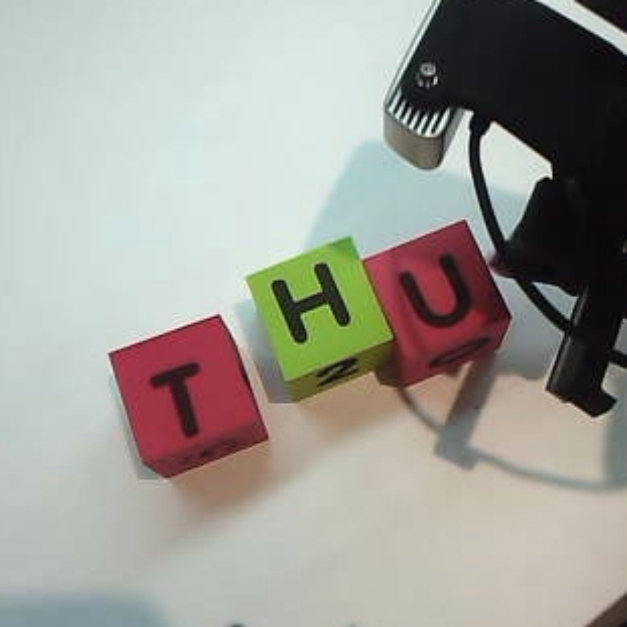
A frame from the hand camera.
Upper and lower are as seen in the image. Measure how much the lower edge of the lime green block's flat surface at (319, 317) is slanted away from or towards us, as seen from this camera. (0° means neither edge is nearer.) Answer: 16 degrees towards.
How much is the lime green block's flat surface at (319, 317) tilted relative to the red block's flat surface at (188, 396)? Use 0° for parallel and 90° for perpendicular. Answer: 1 degree.
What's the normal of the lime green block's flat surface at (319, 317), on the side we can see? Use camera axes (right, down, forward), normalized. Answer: (-0.05, -0.28, -0.96)
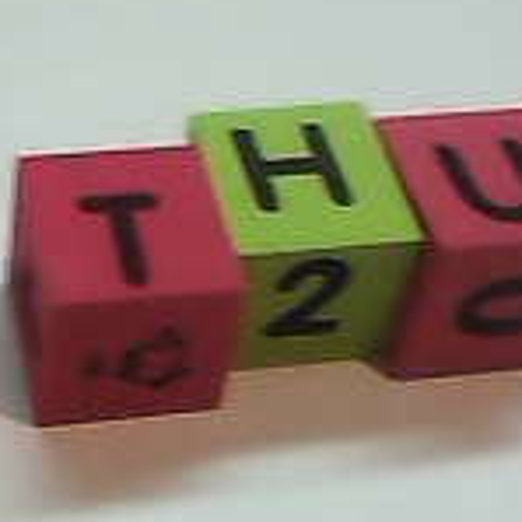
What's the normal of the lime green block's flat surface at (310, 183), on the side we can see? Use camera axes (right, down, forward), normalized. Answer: (0.17, -0.65, -0.74)
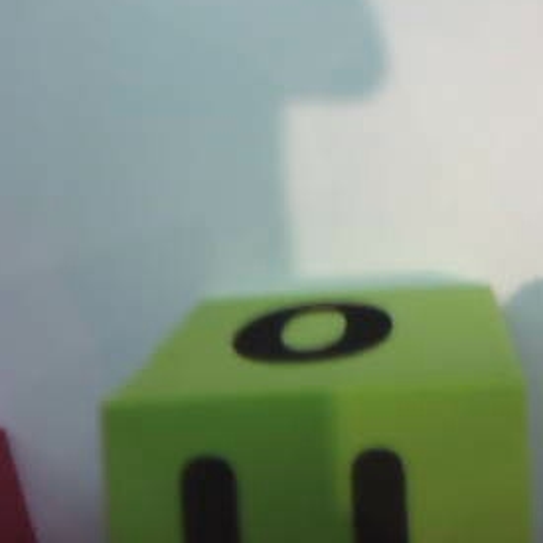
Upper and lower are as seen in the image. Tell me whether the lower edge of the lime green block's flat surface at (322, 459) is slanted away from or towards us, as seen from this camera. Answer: Away.
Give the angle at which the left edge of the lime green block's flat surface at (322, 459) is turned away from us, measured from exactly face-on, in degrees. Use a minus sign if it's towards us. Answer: 5
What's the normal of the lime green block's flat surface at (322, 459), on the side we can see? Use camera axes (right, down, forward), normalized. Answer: (-0.14, 0.22, -0.97)
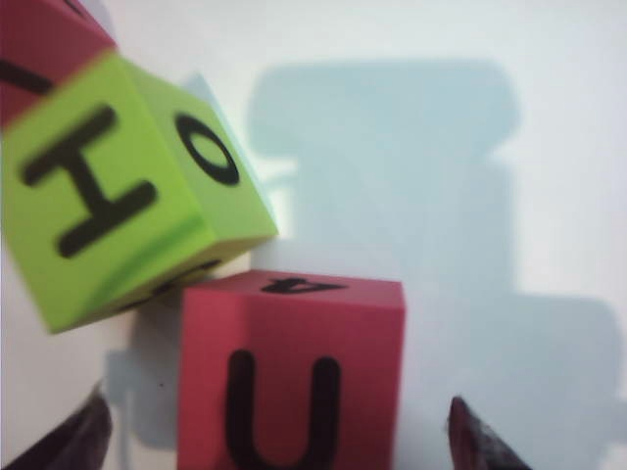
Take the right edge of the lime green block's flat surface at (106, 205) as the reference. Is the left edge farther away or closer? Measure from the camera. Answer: Farther away.
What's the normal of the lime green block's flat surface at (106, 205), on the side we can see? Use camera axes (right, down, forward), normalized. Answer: (-0.21, 0.09, -0.97)
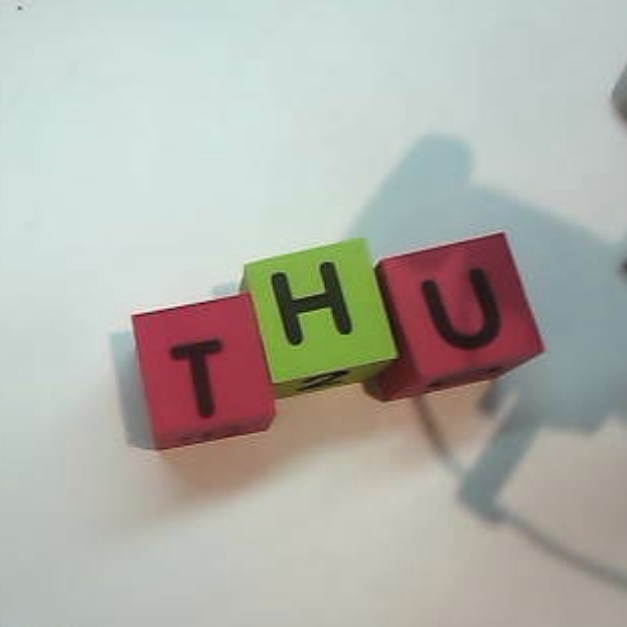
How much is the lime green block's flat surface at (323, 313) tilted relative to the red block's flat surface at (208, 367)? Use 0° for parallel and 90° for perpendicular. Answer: 1 degree.
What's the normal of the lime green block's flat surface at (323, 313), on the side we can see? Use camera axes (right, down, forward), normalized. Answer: (0.12, -0.26, -0.96)
